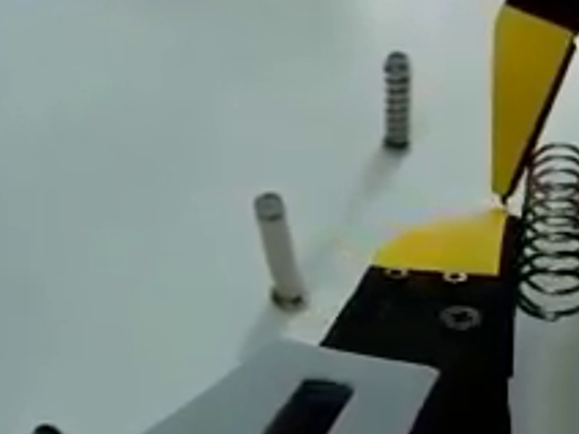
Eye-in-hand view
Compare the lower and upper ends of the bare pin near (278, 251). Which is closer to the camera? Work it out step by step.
Ends: lower (293, 310); upper (266, 192)
Axis, upper to lower (right, down, forward): (0.09, 0.70, 0.71)
Result: upper
